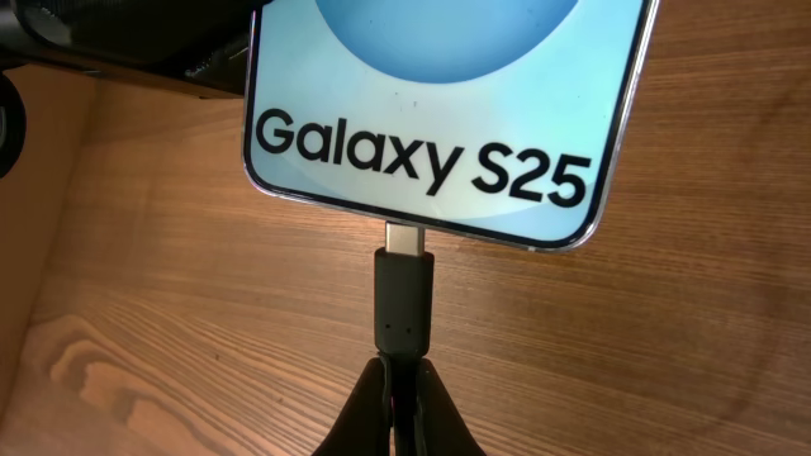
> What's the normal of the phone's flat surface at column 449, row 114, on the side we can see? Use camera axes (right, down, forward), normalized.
(-0.24, 0.08, -0.97)
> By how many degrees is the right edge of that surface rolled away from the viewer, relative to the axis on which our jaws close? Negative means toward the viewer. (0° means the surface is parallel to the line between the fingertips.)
-14
